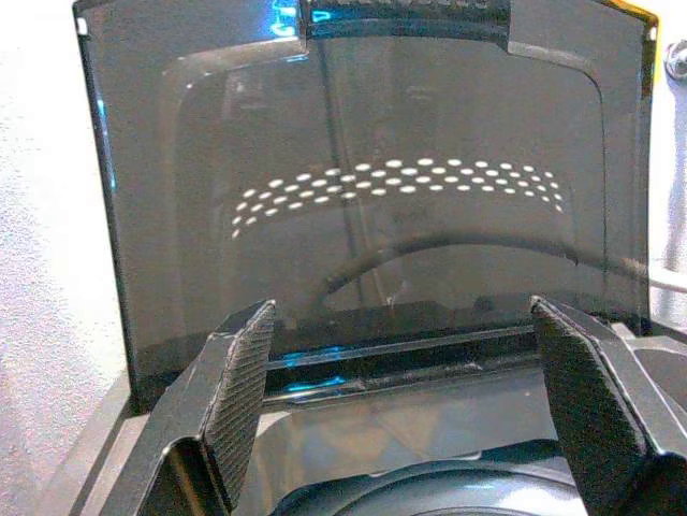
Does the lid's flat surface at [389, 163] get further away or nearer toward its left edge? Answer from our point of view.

Nearer.

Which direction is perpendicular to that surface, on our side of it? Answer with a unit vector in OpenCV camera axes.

[0.18, 0.17, -0.97]

